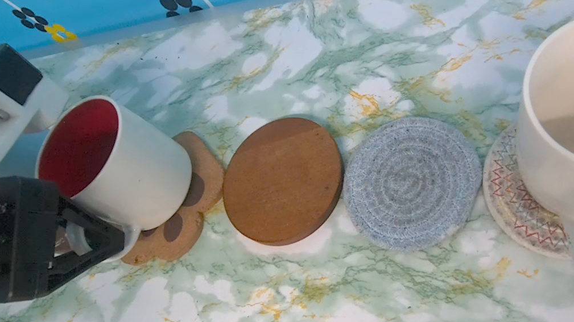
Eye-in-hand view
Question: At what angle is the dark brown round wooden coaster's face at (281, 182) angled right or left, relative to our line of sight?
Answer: 27° left.

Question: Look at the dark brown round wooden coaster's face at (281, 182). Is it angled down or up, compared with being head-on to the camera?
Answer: Up.

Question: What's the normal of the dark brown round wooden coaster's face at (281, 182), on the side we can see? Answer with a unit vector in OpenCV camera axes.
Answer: x=-0.40, y=-0.44, z=-0.80

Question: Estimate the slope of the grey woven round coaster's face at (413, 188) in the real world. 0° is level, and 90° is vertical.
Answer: 1°.

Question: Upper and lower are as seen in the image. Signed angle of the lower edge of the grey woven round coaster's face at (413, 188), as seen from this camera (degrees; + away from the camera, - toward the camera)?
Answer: -22

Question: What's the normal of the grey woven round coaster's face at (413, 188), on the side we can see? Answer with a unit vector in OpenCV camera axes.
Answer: x=-0.40, y=-0.43, z=-0.81

